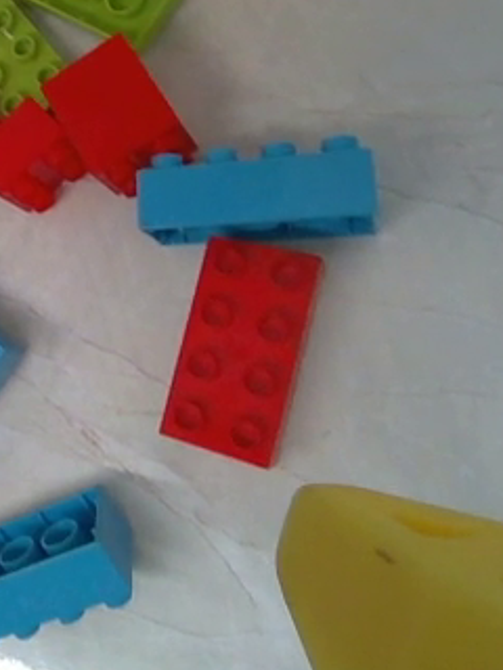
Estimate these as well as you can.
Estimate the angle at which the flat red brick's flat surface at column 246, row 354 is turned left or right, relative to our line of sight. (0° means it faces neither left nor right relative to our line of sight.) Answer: 8 degrees left
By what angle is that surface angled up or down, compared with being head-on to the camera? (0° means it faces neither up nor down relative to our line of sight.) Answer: 3 degrees up
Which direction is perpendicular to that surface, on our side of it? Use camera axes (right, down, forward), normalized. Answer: x=-0.13, y=-0.08, z=-0.99
